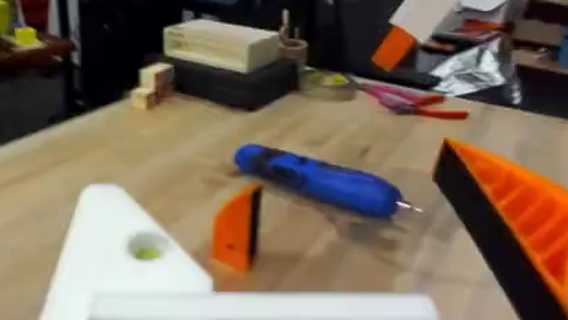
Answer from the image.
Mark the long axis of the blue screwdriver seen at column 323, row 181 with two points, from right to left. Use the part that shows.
column 419, row 213 and column 235, row 152

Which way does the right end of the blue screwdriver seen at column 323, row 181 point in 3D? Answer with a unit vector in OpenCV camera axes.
(0.86, 0.27, -0.42)

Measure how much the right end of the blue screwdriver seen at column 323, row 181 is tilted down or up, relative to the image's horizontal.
down by 18 degrees

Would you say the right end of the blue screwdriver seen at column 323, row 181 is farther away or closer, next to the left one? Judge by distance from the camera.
closer

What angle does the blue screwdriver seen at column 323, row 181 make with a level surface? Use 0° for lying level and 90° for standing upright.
1 degree

